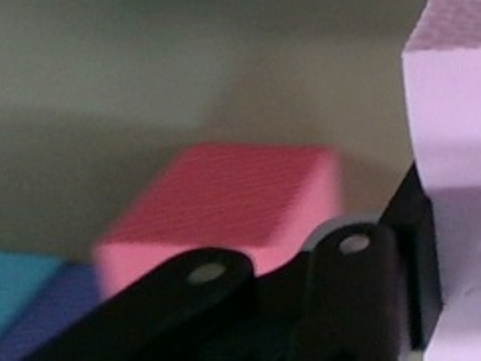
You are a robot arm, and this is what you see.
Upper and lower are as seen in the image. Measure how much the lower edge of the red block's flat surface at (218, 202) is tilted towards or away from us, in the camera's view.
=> 53 degrees towards
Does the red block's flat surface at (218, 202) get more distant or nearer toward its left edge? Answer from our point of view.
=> More distant
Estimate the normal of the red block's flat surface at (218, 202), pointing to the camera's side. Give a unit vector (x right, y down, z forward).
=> (-0.16, -0.80, -0.58)
